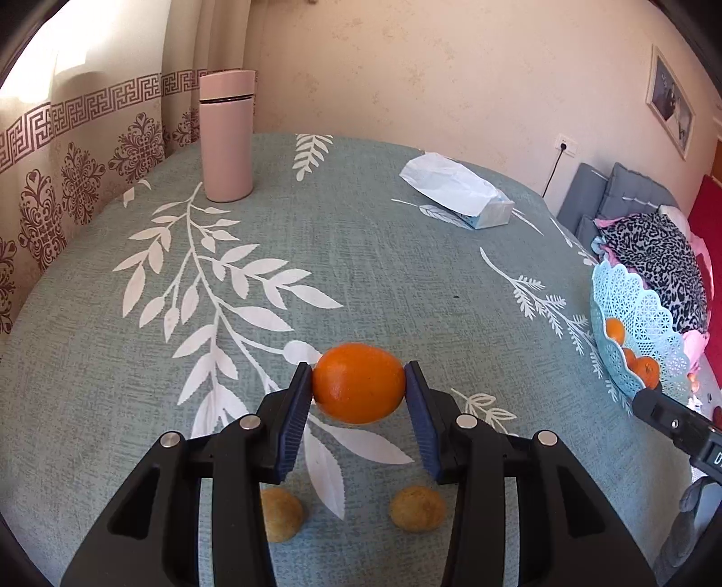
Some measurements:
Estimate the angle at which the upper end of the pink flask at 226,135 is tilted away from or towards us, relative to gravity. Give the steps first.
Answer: Ends: upper 229,70; lower 228,201
Axis, lower to upper (right, down, forward): (0.18, -0.70, -0.69)
Up: (0.17, -0.68, -0.71)
Result: Away by 1°.
